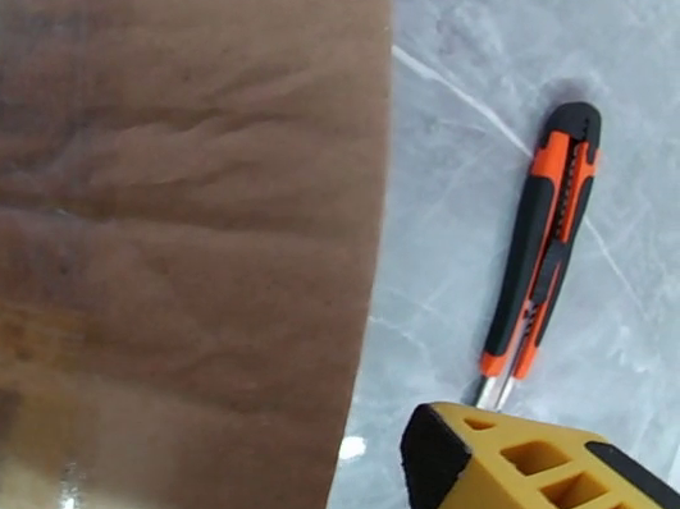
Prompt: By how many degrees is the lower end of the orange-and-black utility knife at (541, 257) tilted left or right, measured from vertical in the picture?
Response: 16° left

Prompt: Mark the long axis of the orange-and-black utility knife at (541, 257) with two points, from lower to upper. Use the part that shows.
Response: (484, 409) and (575, 99)

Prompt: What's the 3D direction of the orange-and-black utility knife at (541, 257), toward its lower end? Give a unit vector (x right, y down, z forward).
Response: [-0.28, 0.95, 0.15]

